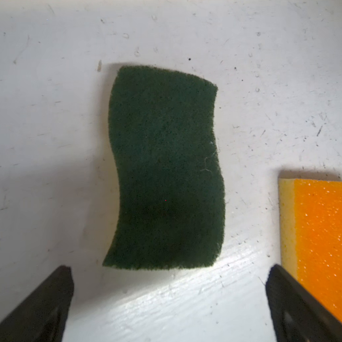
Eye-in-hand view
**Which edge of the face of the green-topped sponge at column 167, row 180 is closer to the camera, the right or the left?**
left

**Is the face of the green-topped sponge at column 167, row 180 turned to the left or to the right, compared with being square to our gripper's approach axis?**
right

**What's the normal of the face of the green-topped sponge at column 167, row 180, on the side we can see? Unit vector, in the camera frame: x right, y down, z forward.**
[0.29, -0.08, -0.95]

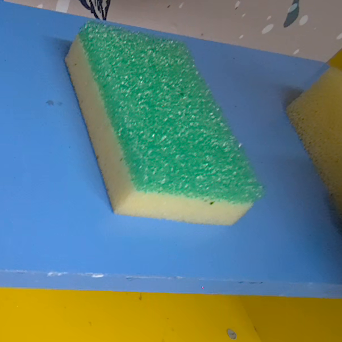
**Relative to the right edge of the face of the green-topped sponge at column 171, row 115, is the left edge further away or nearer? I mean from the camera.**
nearer

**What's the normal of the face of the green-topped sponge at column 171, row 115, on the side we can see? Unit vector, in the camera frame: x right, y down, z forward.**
[0.60, -0.65, -0.47]

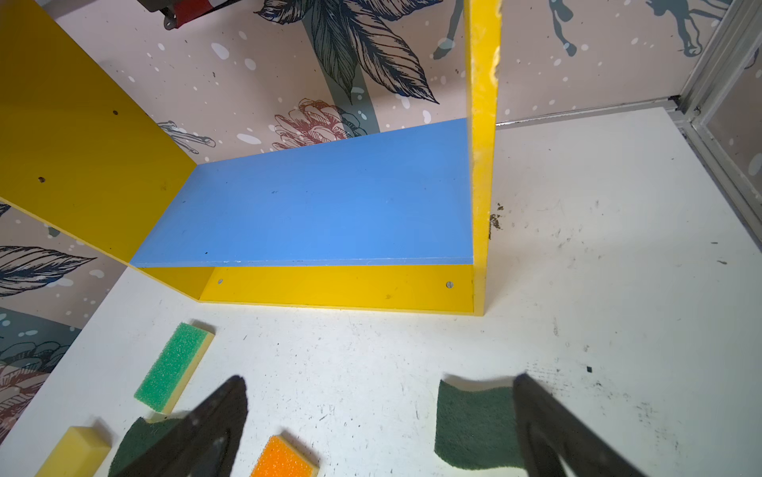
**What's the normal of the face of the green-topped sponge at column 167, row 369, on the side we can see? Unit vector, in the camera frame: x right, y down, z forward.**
[-0.25, -0.54, -0.80]

